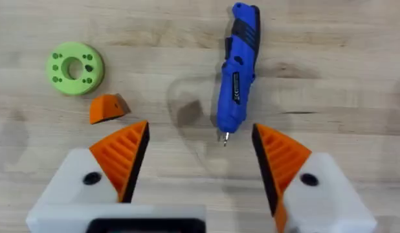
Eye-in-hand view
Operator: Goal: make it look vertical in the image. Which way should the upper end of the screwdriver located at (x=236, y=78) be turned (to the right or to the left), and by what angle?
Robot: turn it 11° left
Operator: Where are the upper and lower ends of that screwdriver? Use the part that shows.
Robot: (x=251, y=3) and (x=223, y=145)
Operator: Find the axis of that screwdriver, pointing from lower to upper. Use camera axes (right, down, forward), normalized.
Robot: (0.19, -0.98, -0.04)
